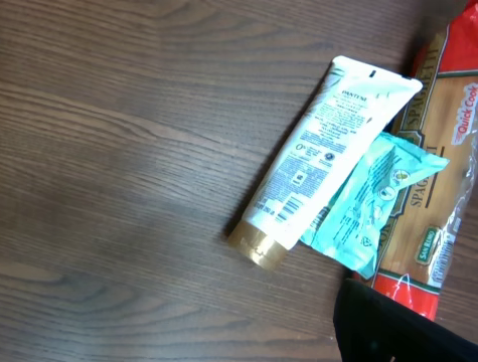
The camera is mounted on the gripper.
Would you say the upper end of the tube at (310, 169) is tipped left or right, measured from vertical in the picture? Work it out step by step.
Ends: upper (384, 66); lower (248, 257)
Result: right

